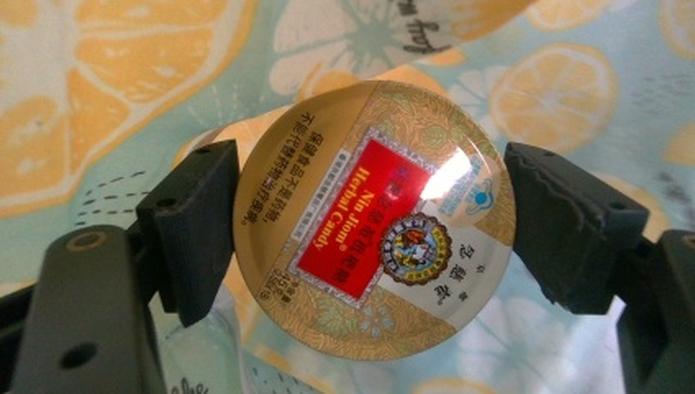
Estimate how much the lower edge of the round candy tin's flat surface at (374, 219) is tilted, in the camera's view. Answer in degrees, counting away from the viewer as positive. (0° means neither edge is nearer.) 5
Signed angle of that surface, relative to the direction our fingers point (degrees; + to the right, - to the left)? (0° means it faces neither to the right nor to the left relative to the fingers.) -2
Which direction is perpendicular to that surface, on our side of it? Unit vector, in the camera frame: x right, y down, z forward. [-0.04, 0.03, -1.00]
